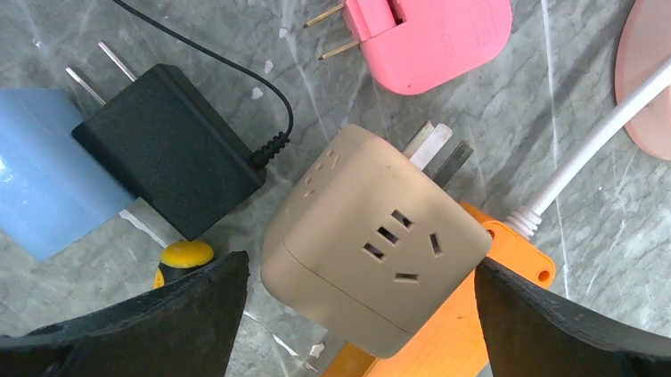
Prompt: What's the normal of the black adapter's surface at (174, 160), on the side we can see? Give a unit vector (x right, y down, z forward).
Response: [0.14, 0.25, -0.96]

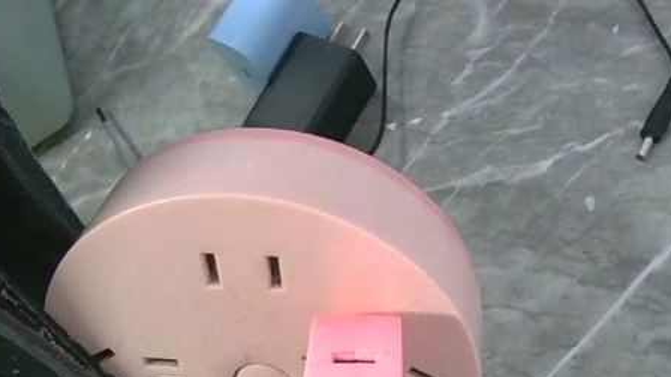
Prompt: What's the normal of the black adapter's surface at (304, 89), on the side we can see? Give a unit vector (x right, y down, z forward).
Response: [-0.38, -0.45, -0.81]

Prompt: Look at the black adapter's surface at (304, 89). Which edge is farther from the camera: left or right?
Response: Left

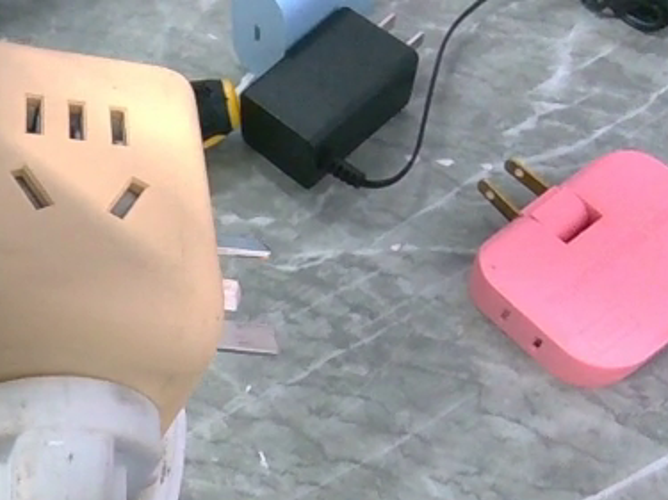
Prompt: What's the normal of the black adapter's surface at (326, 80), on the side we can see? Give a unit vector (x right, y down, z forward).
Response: [0.07, -0.50, -0.86]

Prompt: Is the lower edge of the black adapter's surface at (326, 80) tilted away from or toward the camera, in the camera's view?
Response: Toward

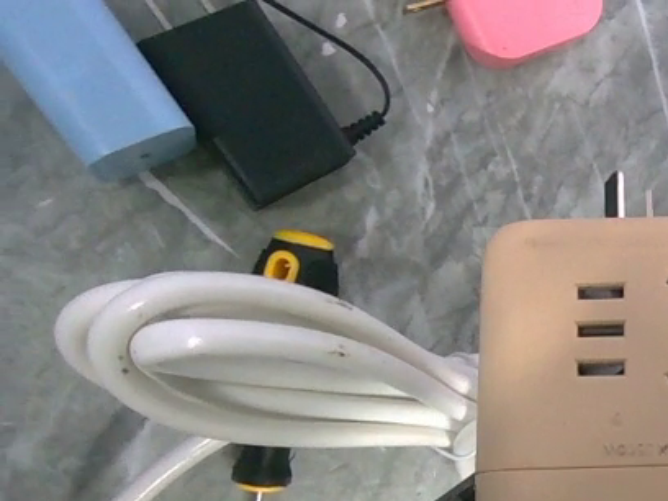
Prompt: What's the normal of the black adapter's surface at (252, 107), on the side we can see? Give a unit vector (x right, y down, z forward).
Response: [0.10, -0.06, -0.99]

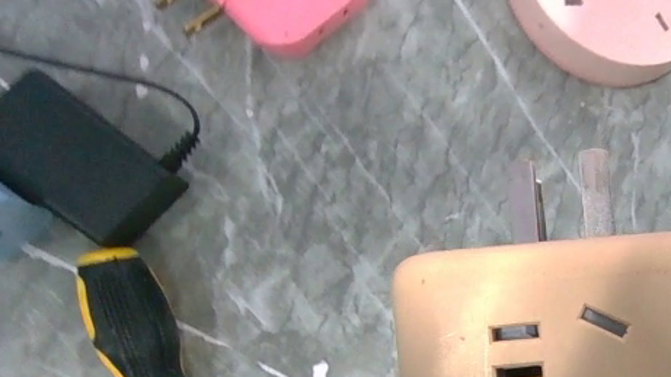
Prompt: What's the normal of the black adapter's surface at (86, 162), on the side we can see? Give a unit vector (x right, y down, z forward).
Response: [-0.03, -0.16, -0.99]

